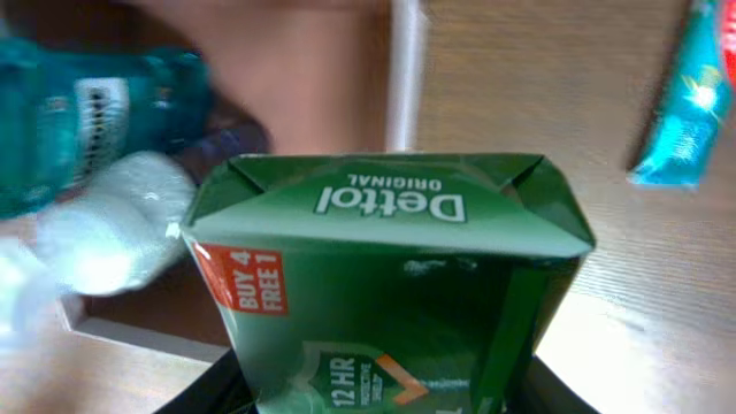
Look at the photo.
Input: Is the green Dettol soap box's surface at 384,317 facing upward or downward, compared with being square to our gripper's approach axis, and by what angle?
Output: 10 degrees down
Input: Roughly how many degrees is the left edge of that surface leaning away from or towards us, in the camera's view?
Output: 4 degrees away
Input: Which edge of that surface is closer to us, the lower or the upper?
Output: upper
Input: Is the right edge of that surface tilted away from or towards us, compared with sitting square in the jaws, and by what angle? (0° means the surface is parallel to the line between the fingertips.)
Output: 4 degrees towards
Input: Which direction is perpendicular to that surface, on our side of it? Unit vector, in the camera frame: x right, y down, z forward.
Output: x=-0.08, y=0.56, z=-0.82
